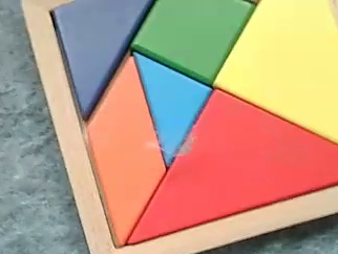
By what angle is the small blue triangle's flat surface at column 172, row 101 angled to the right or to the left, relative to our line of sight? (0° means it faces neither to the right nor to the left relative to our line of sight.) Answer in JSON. {"direction": "right", "degrees": 4}
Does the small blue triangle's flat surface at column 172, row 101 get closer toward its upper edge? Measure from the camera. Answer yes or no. No
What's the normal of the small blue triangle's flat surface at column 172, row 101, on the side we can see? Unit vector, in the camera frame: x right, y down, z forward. (0.06, -0.29, -0.95)
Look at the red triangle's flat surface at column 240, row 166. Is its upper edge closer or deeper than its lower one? Deeper
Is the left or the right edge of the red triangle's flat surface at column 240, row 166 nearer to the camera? The left edge
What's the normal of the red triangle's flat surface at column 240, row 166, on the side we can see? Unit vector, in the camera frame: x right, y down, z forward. (0.08, -0.30, -0.95)
